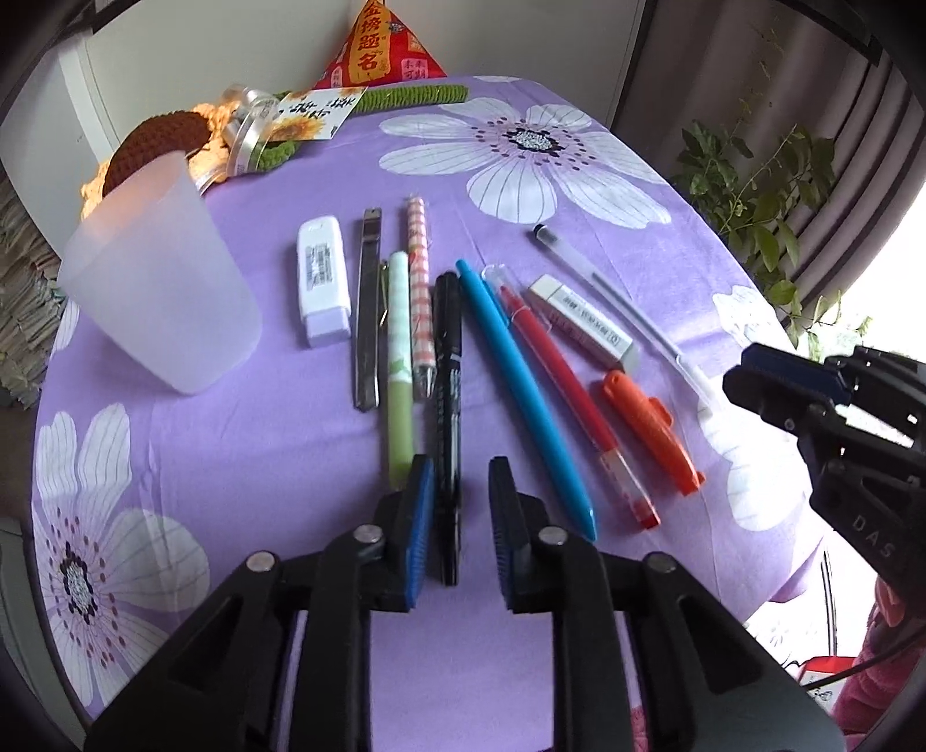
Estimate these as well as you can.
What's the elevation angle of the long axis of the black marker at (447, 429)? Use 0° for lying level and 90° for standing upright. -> 2°
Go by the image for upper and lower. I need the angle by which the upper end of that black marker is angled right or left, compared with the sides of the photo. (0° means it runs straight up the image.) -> 0°
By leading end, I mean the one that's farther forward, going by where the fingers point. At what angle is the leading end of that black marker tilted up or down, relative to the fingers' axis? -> 50° up
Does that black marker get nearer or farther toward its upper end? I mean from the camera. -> Farther
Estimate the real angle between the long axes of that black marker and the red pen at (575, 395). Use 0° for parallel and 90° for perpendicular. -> 26°
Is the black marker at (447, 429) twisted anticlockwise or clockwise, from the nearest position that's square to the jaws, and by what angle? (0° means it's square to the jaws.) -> 1° anticlockwise
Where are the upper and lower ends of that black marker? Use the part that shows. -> (449, 272) and (449, 585)
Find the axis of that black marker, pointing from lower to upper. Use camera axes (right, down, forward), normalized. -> x=-0.01, y=-0.91, z=0.41
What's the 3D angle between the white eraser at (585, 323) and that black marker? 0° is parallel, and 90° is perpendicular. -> 46°
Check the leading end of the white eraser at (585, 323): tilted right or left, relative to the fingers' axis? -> Left
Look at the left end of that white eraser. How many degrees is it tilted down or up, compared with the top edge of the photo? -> 39° up
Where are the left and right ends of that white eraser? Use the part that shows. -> (532, 283) and (635, 366)
